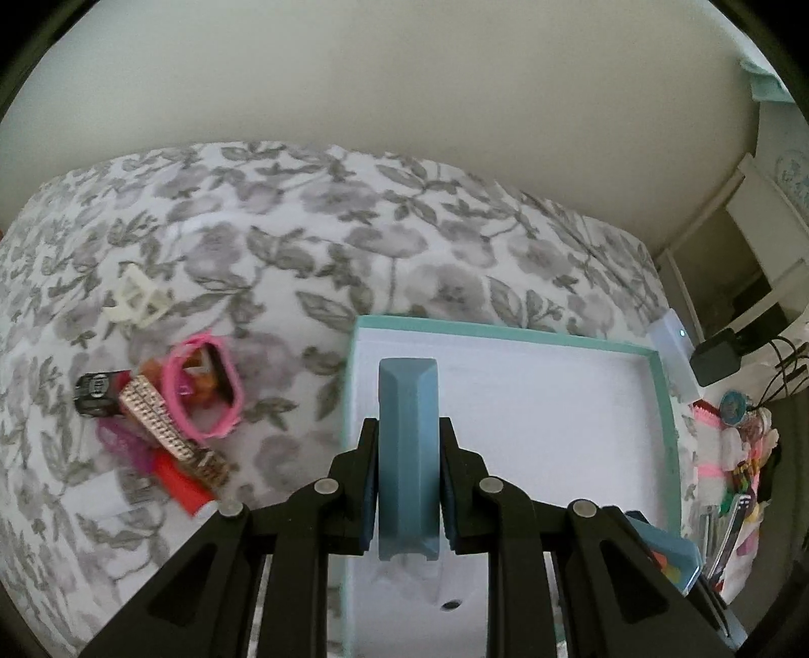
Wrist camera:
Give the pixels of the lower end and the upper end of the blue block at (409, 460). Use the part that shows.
(405, 560) and (411, 358)
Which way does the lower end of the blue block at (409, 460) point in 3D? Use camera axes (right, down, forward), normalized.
(-0.03, 0.94, -0.34)
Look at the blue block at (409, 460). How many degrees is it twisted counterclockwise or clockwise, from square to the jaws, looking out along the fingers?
2° CW
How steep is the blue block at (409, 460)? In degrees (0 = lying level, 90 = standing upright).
9°
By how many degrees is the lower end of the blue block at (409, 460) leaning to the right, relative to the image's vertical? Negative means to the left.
-2
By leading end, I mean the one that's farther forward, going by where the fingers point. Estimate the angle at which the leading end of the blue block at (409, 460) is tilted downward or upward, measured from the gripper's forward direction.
58° up
